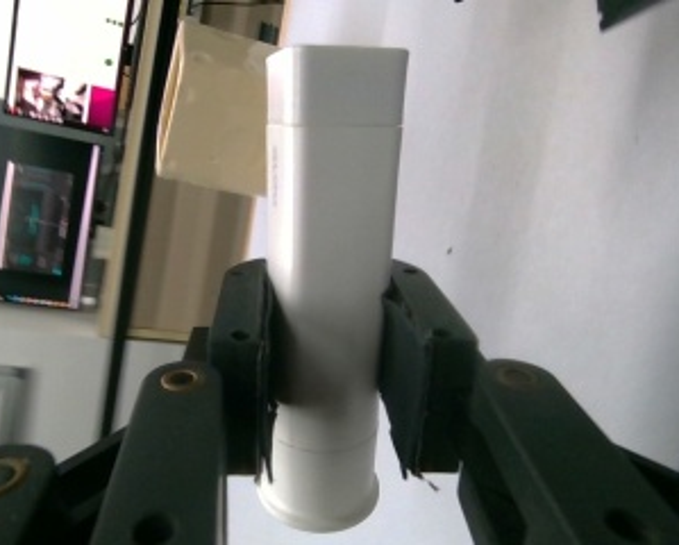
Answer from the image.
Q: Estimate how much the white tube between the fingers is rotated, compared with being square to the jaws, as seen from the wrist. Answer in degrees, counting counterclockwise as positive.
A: 0
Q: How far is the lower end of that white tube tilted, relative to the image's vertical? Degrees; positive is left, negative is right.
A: 2
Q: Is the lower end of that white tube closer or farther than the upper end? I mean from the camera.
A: Farther.
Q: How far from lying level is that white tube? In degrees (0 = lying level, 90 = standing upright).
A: 12 degrees.
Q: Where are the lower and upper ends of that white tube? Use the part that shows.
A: (322, 531) and (335, 46)
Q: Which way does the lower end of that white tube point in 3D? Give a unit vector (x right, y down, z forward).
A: x=-0.03, y=0.97, z=0.25
